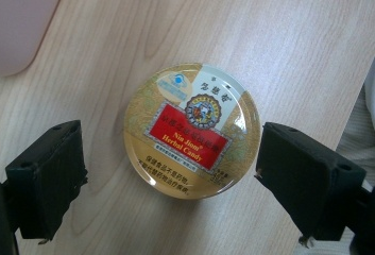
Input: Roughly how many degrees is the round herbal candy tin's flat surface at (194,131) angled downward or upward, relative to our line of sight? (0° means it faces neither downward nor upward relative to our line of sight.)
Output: down by 1 deg
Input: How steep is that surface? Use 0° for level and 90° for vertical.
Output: 1 deg
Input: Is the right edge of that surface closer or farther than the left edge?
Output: farther
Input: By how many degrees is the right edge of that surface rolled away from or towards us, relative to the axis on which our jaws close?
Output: towards by 2 deg
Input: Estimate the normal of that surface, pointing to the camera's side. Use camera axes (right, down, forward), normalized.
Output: x=0.13, y=0.00, z=-0.99
